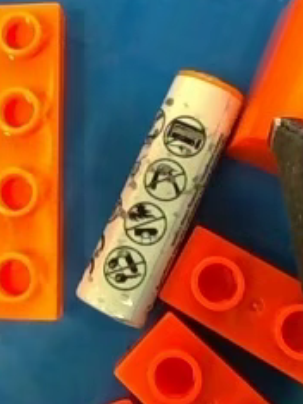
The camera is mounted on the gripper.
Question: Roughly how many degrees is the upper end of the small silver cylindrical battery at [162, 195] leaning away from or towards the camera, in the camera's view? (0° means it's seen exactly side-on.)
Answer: 3 degrees away from the camera

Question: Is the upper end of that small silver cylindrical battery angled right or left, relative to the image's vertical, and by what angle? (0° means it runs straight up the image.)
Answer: 23 degrees right

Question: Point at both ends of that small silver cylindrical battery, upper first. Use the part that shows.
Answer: [213, 77] and [109, 315]

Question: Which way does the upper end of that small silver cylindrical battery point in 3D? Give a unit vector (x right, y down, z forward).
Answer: (0.41, -0.91, 0.03)

